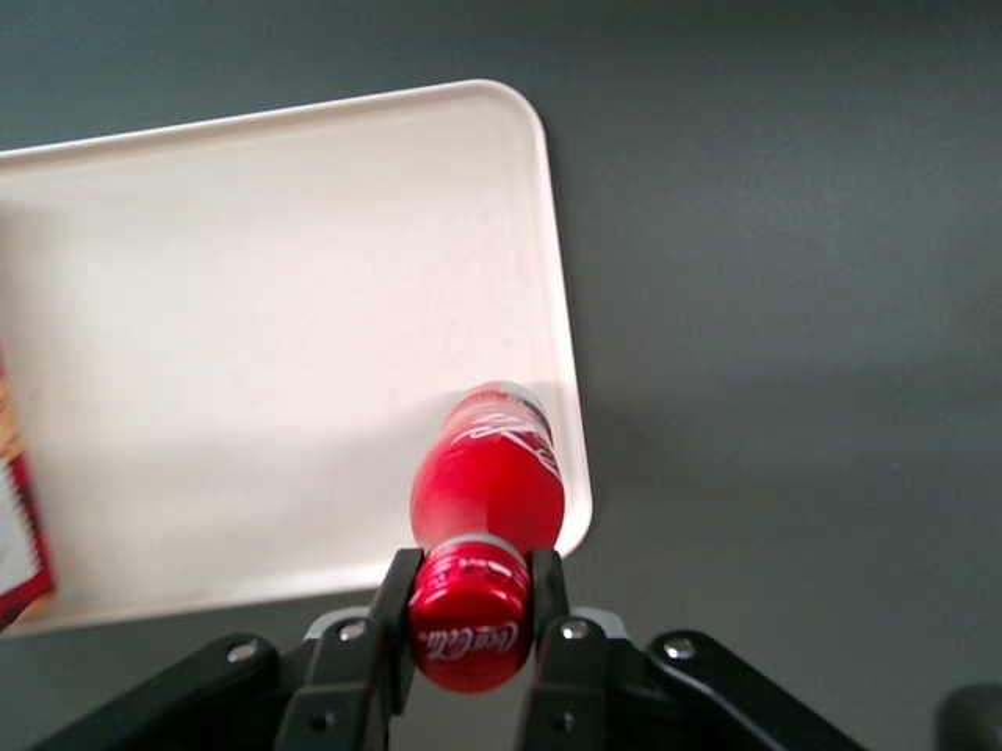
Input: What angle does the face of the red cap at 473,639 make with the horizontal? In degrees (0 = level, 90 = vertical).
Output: 2 degrees
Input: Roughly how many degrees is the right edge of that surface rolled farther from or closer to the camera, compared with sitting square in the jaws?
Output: 3 degrees farther
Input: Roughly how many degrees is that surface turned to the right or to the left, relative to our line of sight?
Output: 0 degrees
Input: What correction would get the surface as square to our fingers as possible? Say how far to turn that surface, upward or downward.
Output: turn it 1 degree up
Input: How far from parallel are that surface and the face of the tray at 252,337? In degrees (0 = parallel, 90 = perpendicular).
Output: 2 degrees
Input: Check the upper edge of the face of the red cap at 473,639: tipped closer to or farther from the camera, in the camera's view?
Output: closer
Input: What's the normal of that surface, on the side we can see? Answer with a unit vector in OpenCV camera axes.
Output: x=0.03, y=0.15, z=-0.99
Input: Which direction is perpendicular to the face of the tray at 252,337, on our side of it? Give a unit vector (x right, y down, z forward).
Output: x=0.01, y=0.12, z=-0.99
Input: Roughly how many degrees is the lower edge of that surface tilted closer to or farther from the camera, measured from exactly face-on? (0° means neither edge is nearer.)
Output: 4 degrees farther
